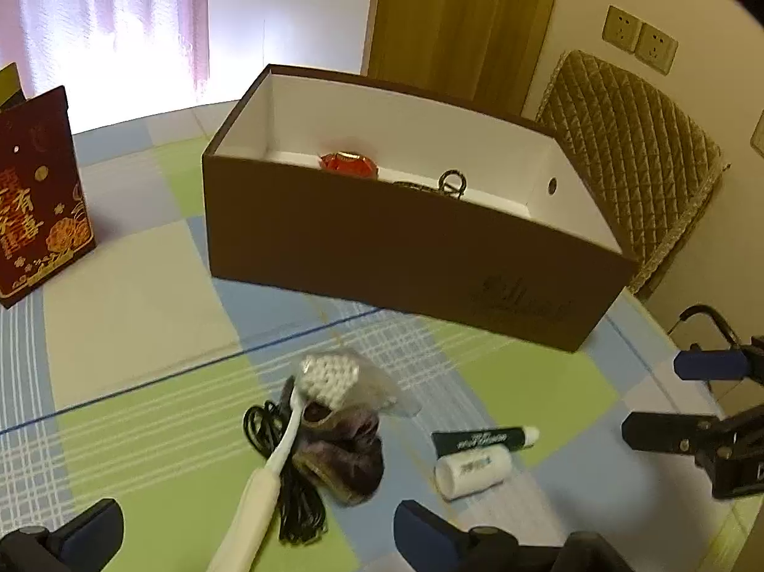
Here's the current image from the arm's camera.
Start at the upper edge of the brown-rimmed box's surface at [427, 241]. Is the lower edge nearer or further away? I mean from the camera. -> Further away
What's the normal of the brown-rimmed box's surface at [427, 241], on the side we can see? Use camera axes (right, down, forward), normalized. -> x=-0.04, y=0.69, z=-0.73
